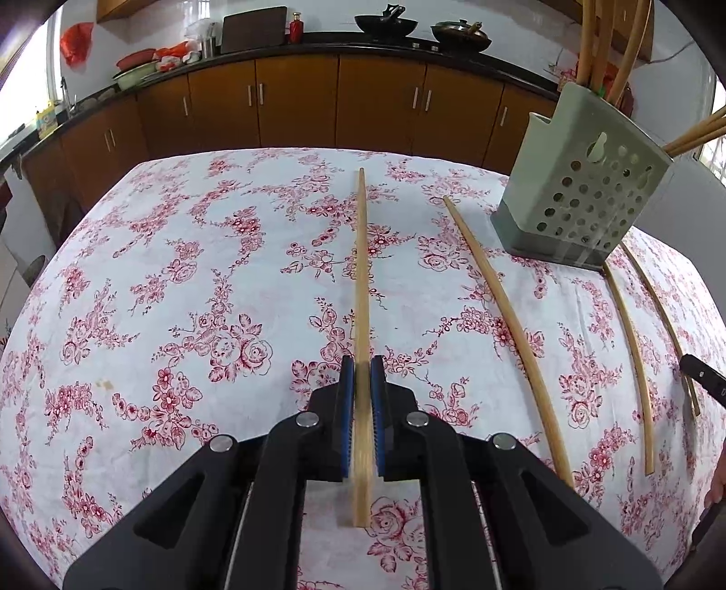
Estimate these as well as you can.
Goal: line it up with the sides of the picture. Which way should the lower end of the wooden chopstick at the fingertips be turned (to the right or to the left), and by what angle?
0 degrees
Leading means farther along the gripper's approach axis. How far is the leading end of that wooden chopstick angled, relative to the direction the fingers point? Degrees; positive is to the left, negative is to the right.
0
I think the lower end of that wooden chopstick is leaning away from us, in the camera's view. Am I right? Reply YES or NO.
NO
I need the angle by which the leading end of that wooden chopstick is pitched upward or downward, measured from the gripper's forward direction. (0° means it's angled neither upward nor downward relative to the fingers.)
Upward by 37 degrees
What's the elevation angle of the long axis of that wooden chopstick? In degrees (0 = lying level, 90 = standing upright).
1 degree
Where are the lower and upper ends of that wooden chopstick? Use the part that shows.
(363, 527) and (361, 168)
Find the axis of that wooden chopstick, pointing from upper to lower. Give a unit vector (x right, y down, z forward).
x=0.01, y=0.79, z=-0.61
